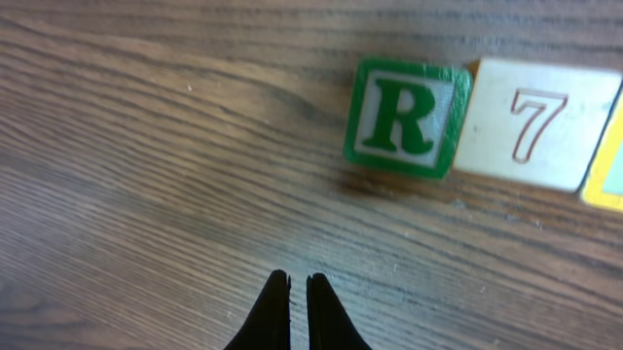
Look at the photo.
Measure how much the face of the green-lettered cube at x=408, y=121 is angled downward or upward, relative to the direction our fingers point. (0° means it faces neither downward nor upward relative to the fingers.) up by 12°
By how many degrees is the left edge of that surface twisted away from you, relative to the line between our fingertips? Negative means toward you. 15
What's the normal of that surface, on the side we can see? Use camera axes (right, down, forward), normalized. [-0.26, 0.22, -0.94]
